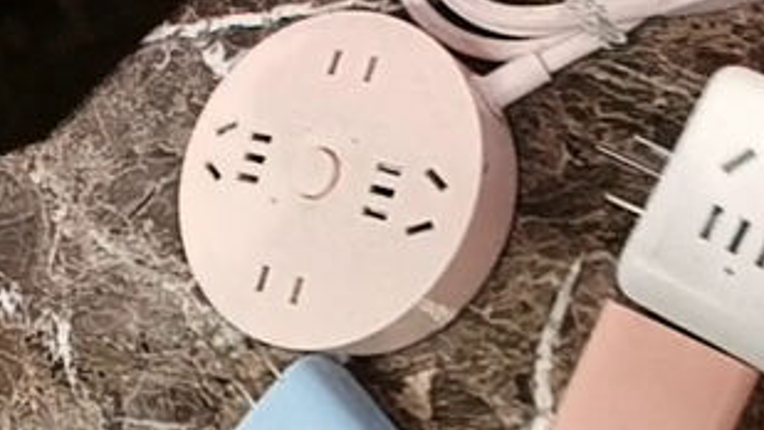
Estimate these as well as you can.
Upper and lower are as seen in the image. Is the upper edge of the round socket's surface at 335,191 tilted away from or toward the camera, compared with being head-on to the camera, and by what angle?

14 degrees away from the camera

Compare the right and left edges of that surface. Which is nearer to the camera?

the right edge

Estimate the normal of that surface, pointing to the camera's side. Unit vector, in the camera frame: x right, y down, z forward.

[-0.45, -0.18, -0.87]

